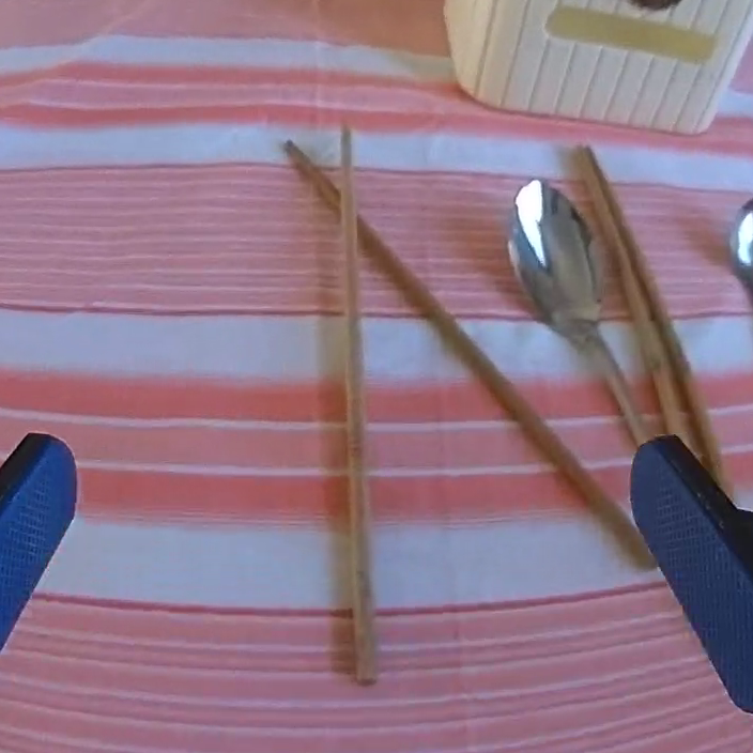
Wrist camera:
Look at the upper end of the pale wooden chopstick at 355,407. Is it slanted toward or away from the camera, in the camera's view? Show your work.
Ends: upper 346,127; lower 365,684
Axis, lower to upper (right, down, forward): [-0.05, -0.86, 0.50]
Result: away
